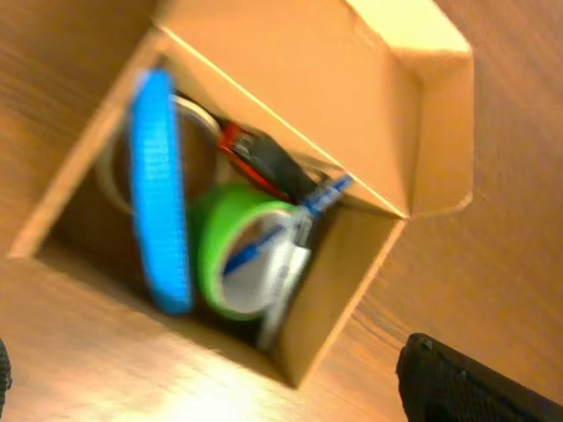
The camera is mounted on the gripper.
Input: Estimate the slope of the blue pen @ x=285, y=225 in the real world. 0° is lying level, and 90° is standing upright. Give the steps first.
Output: Ends: left x=223, y=272; right x=350, y=177
Axis, right to left (right, down, forward): [-0.70, 0.56, 0.43]
Up: [0.44, 0.17, -0.88]
Result: 37°.
